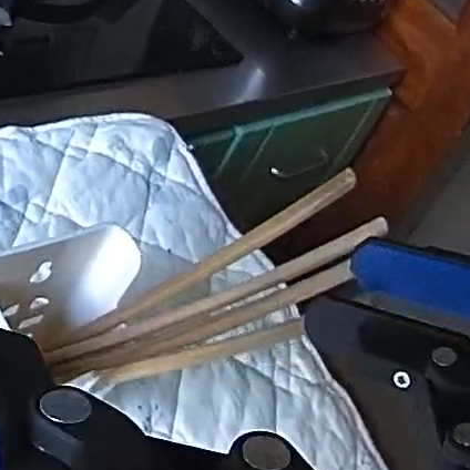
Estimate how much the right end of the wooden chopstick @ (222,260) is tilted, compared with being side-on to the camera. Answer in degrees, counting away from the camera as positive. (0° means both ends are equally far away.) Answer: -15
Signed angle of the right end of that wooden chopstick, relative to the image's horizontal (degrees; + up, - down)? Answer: 31
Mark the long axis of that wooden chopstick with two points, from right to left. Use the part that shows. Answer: (355,174) and (82,335)
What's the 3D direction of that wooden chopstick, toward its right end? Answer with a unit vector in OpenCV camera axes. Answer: x=0.85, y=-0.48, z=-0.21
